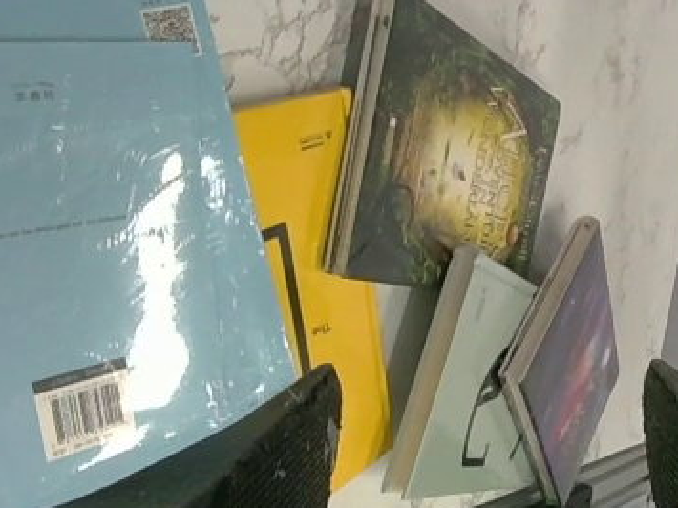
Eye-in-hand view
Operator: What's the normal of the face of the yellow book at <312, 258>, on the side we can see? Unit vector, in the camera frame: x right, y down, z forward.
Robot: [0.70, 0.15, -0.70]
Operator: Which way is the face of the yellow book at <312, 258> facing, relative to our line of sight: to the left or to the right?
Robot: right
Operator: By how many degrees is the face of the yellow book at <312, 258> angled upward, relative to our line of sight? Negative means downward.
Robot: -12
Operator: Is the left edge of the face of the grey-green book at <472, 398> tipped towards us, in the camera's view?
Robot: yes
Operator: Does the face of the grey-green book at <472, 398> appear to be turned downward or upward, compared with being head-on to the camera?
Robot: down
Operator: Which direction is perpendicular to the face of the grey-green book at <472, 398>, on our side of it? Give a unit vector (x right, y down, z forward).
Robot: [0.77, 0.20, -0.61]
